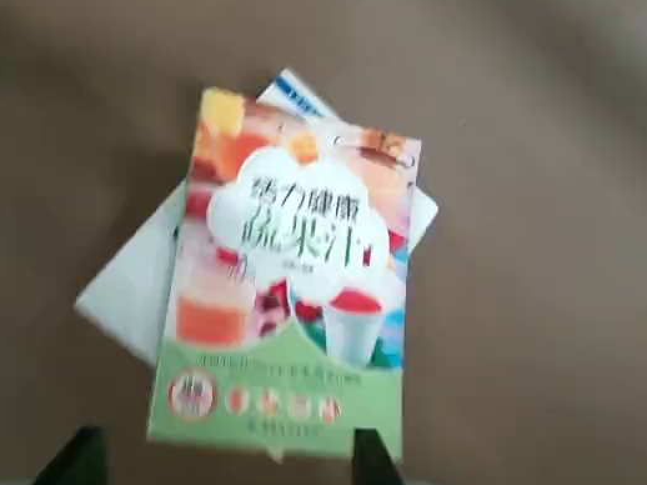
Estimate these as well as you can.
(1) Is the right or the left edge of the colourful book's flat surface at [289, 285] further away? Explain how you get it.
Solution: Normal (right, down, forward): (0.39, -0.26, -0.89)
Result: The right edge
